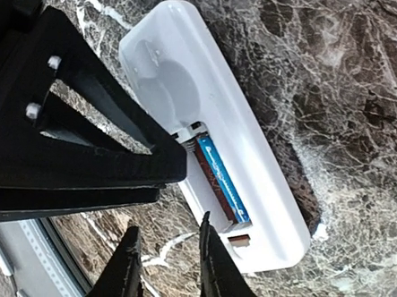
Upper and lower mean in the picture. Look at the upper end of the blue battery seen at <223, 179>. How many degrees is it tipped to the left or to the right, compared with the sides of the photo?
27° to the left
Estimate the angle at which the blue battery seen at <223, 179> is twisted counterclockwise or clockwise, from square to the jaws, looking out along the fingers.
31° counterclockwise
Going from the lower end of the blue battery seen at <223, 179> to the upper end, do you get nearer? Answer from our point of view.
yes
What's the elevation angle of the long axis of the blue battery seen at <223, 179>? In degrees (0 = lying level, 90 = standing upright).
3°
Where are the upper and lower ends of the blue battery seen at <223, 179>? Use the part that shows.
<201, 135> and <246, 223>
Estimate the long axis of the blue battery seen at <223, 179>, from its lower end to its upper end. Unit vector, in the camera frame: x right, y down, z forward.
(-0.45, -0.88, -0.11)
